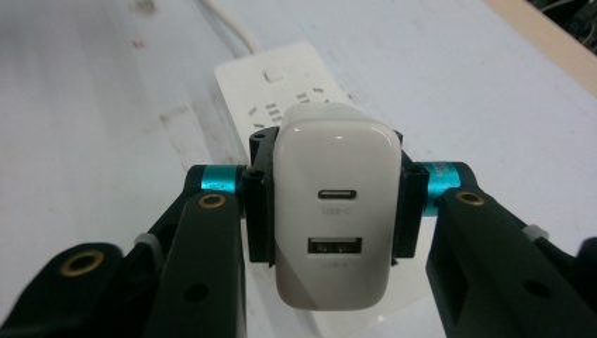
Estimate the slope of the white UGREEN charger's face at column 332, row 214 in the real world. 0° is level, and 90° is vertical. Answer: 40°
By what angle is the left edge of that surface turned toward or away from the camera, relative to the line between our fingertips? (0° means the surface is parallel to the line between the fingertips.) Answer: away by 2°
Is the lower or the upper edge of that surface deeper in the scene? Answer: lower
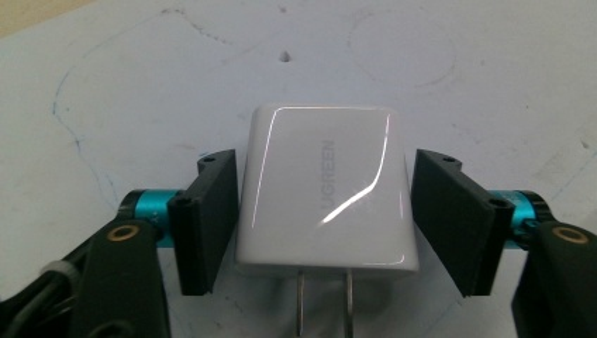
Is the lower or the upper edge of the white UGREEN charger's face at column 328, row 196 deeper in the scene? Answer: upper
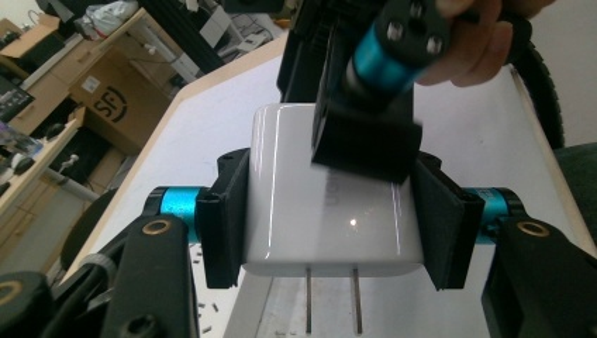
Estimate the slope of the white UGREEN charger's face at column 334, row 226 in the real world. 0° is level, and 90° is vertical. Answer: 38°
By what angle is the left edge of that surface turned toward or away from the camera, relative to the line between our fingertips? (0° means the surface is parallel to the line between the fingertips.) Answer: away by 1°
